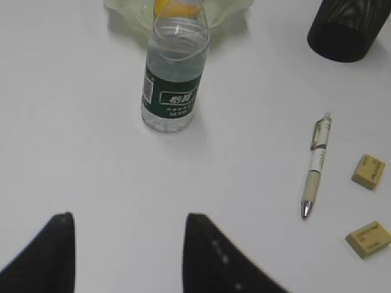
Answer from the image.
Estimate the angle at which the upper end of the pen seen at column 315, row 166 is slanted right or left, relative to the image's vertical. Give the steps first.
Ends: upper column 326, row 112; lower column 305, row 219
Result: 11° right.
